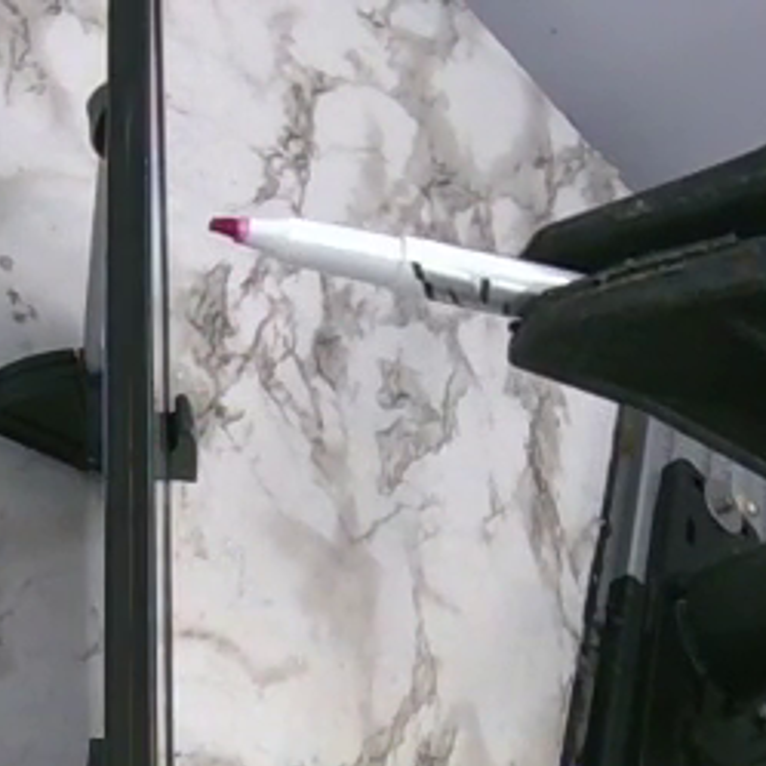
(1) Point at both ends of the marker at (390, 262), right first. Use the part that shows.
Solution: (573, 300) and (210, 225)
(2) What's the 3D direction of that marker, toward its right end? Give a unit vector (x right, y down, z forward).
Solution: [0.96, 0.20, 0.21]
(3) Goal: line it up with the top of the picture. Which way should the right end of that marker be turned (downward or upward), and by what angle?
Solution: Turn it up by 12°
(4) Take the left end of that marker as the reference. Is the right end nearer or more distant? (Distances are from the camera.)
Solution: More distant
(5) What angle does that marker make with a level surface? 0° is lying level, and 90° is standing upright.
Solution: 27°
